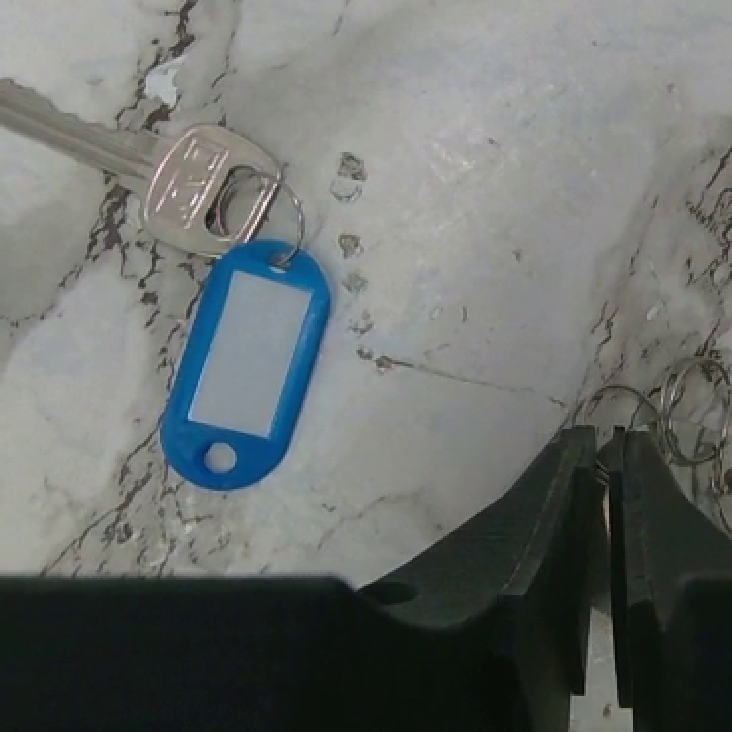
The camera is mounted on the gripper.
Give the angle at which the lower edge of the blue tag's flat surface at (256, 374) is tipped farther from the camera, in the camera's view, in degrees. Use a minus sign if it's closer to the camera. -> 5
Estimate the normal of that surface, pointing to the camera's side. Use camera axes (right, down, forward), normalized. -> (-0.03, 0.08, -1.00)
